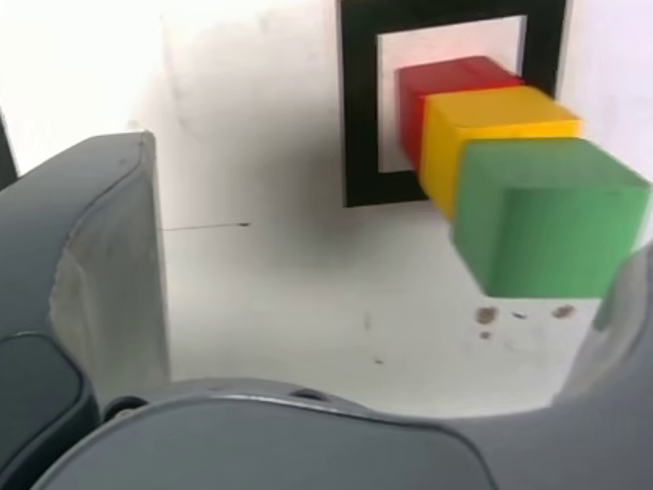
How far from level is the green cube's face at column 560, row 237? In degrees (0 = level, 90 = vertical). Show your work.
Normal (right, down, forward): [0.05, 0.44, -0.90]
Up: [0.14, 0.52, -0.84]
Result: 7°.
